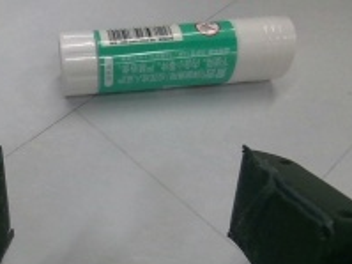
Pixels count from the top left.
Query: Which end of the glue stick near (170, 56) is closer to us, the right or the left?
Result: The left end.
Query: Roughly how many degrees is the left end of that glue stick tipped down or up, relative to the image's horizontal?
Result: 4 degrees down.
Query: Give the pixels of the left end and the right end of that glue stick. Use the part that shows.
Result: (60, 65) and (293, 47)
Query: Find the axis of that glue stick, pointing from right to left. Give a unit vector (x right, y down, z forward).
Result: [-0.96, 0.07, -0.28]
